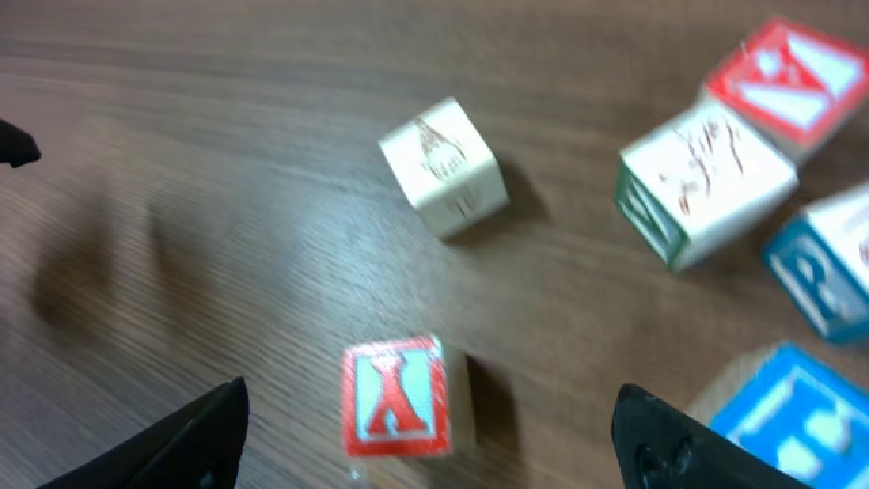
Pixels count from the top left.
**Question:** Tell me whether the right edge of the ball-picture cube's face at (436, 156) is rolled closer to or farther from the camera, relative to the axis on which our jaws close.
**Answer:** closer to the camera

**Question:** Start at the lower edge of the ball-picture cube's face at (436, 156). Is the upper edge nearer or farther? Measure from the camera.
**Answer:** farther

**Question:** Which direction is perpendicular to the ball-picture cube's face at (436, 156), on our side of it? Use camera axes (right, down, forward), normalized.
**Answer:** (-0.29, -0.34, -0.89)

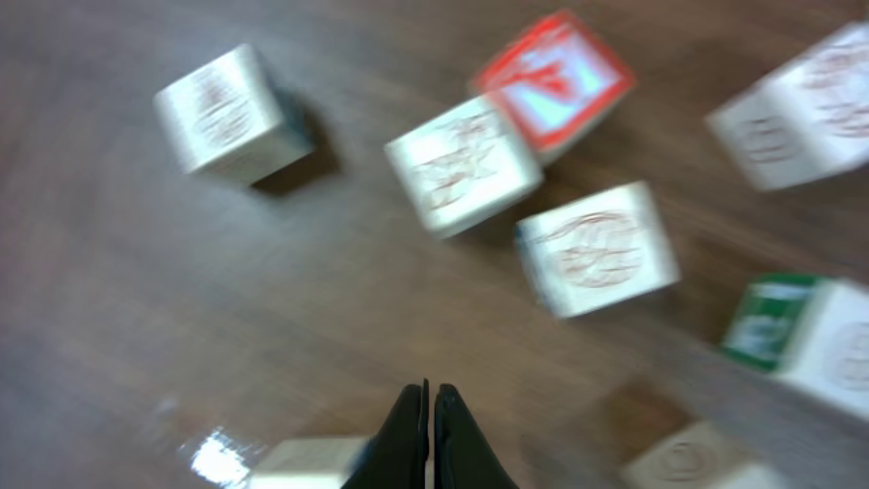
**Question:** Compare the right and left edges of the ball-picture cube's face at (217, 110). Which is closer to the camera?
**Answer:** the right edge

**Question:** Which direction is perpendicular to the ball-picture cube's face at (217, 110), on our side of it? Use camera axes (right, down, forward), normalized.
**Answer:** (-0.10, -0.06, -0.99)

